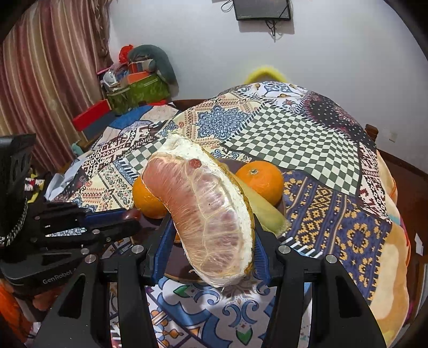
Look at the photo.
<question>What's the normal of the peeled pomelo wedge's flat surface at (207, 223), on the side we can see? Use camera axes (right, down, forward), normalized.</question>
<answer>x=-0.40, y=-0.21, z=-0.89</answer>
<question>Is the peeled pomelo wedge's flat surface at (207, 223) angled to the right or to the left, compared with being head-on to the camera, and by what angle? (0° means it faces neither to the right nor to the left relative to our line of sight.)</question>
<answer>left by 26°</answer>
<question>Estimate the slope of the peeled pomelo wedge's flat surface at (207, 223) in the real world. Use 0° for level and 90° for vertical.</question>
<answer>37°</answer>
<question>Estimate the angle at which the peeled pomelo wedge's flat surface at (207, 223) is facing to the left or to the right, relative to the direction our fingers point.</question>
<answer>left by 28°</answer>
